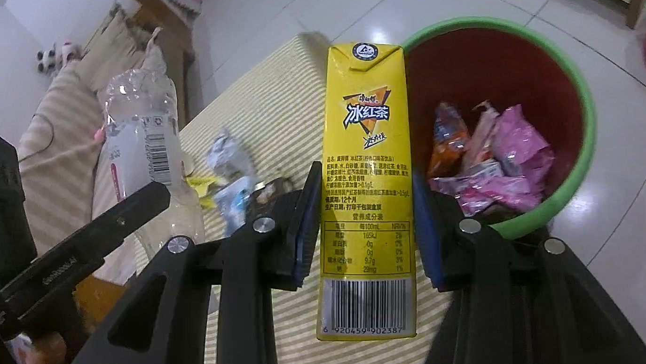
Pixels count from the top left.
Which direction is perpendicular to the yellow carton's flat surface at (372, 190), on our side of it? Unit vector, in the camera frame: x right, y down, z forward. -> [-0.04, -0.21, -0.98]
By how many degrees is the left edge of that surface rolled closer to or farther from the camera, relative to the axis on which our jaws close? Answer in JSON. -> {"direction": "closer", "degrees": 5}
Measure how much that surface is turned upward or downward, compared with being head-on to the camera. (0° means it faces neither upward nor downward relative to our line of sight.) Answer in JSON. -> {"direction": "up", "degrees": 11}
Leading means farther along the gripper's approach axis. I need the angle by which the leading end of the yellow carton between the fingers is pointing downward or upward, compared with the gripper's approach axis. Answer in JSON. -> {"direction": "up", "degrees": 47}
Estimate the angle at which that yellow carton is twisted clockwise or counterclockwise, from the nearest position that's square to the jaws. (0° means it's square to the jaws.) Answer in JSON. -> {"direction": "none", "degrees": 0}
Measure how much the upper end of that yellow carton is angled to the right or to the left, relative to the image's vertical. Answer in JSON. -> {"direction": "none", "degrees": 0}
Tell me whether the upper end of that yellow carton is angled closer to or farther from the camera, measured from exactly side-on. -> farther
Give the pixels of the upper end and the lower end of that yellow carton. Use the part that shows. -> (367, 43) and (366, 342)
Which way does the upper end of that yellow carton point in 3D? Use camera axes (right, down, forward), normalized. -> [0.06, -0.98, 0.21]
